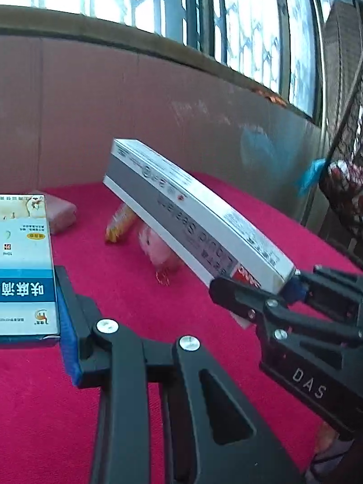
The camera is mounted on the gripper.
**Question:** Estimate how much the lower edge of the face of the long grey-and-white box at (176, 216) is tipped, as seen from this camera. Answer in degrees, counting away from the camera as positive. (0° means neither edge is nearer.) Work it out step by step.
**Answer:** Normal (right, down, forward): (-0.57, 0.15, -0.81)
Result: 7

